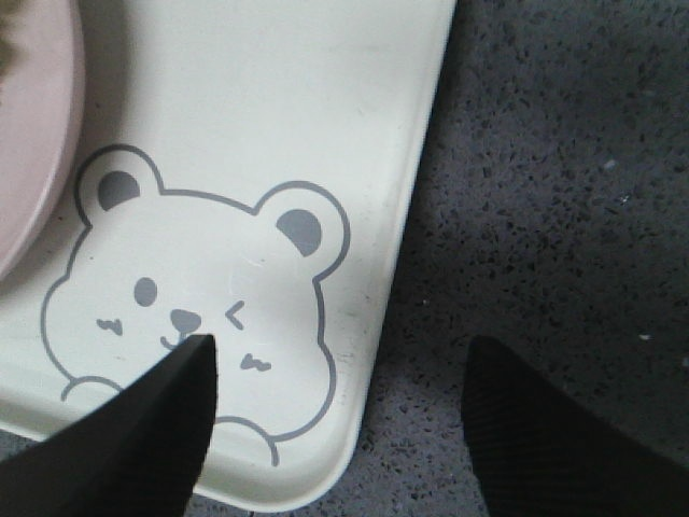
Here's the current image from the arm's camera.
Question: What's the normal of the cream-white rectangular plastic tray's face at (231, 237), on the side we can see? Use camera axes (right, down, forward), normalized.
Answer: x=-0.20, y=0.07, z=-0.98

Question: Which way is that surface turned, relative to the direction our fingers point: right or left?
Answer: Left

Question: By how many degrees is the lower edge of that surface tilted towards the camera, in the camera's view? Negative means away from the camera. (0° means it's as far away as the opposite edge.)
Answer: -2

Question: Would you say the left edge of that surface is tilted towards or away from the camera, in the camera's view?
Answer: Away

